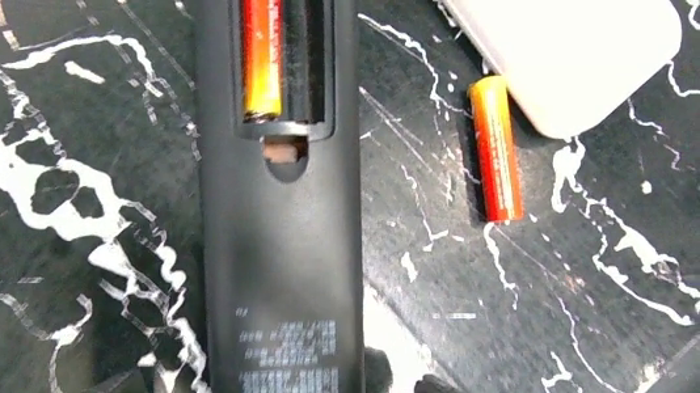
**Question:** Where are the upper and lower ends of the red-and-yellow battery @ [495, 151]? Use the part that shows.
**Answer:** [484, 78] and [506, 221]

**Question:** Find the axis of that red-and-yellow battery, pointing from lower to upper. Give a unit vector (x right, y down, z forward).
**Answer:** x=-0.19, y=-0.98, z=0.09

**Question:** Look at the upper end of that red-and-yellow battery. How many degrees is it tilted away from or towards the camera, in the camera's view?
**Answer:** away by 6°

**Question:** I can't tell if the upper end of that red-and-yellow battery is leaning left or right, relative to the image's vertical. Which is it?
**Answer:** left

